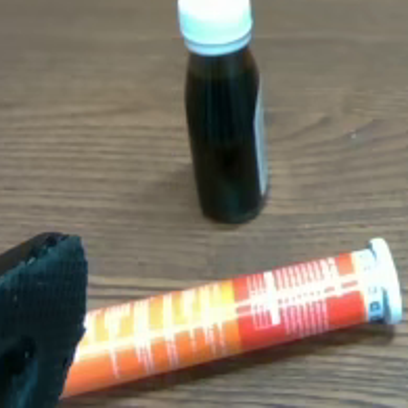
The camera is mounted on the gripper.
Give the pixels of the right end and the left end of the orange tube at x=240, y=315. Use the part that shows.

x=396, y=275 and x=61, y=362

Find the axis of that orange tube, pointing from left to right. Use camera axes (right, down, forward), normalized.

[0.98, -0.19, -0.07]

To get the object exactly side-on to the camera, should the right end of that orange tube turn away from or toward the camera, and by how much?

Turn it 3 degrees away from the camera

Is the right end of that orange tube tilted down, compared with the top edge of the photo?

No

